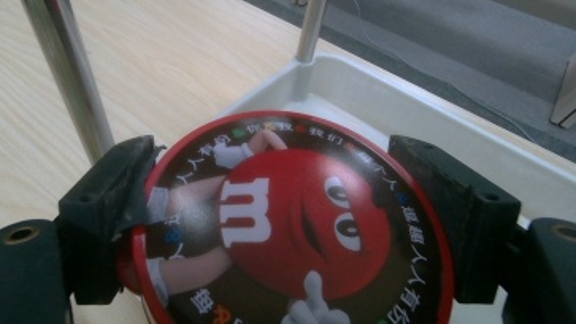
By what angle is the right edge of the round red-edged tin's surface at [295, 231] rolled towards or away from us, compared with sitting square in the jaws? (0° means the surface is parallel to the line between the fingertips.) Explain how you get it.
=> Normal (right, down, forward): [0.19, -0.55, -0.81]
Line between the fingertips: [0.99, 0.00, 0.15]
Result: away from us by 4 degrees
